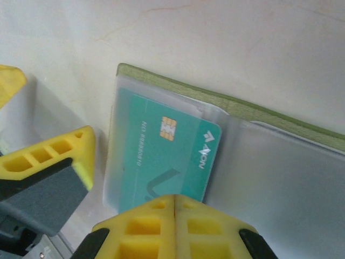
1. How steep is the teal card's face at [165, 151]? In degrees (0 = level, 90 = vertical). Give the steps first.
Normal (right, down, forward): (-0.56, 0.18, -0.81)
Up: (-0.57, 0.19, -0.80)
Result: 1 degree
